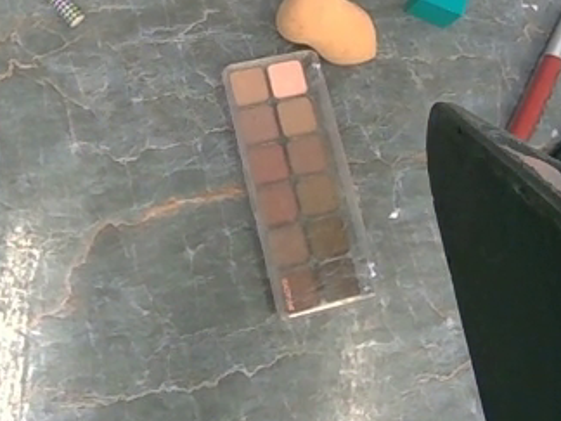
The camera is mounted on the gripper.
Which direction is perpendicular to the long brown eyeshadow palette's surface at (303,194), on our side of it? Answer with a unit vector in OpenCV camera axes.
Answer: [0.13, -0.13, -0.98]
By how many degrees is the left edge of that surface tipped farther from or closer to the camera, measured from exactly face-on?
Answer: closer by 9°
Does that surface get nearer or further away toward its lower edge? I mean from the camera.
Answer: nearer
